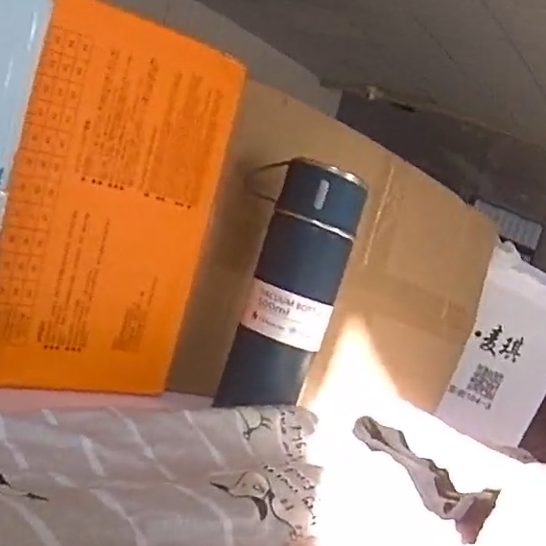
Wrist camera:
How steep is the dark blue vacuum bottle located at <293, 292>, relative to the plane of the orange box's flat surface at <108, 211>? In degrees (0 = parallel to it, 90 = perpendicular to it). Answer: 2 deg
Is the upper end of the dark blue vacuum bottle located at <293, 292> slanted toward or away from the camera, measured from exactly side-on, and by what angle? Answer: toward by 4 deg
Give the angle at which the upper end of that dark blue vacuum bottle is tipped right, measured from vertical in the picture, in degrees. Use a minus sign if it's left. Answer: 17
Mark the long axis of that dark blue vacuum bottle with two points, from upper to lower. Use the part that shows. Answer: <330, 165> and <253, 419>
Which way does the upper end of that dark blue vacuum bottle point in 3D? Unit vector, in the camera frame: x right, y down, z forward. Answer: x=0.30, y=-0.95, z=-0.05
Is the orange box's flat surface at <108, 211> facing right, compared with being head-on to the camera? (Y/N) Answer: Y
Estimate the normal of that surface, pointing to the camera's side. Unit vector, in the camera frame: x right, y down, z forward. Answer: x=0.69, y=0.22, z=-0.69
